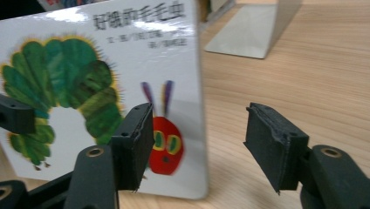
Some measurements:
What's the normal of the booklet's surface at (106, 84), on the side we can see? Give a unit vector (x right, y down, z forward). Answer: (-0.30, 0.26, -0.92)
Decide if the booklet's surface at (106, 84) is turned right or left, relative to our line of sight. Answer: Left.
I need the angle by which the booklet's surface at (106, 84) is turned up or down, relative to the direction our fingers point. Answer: 1° up.
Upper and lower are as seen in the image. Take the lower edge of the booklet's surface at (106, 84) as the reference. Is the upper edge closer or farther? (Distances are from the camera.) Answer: Closer.
